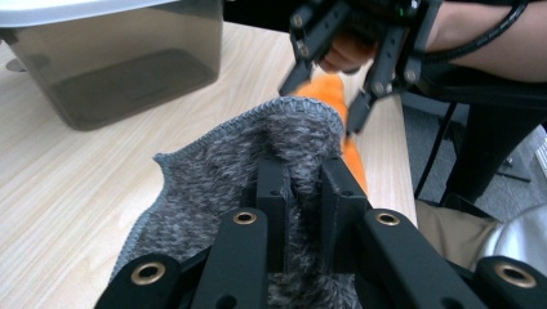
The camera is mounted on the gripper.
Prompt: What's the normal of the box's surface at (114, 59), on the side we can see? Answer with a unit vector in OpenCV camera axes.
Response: [0.65, 0.64, -0.41]

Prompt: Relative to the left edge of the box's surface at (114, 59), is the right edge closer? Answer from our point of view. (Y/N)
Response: N

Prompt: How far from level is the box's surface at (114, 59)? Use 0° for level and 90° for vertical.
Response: 85°.

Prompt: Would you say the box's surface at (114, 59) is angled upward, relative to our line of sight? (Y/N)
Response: N

